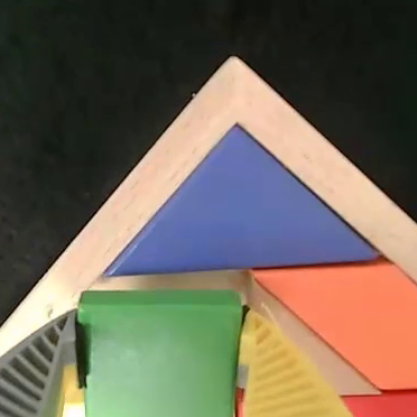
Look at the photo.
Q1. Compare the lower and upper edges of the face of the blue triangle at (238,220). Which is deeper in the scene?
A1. the lower edge

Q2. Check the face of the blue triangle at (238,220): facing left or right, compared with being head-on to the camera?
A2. right

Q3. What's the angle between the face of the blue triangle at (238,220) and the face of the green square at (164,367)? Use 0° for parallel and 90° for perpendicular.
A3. 1°

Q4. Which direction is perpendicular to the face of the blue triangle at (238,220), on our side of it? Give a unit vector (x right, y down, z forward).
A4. x=0.08, y=0.24, z=-0.97

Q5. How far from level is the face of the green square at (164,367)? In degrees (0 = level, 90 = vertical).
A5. 1°

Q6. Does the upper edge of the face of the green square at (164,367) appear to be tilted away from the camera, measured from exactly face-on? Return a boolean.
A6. false

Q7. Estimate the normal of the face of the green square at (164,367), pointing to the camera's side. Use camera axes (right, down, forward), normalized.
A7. x=0.10, y=0.25, z=-0.96

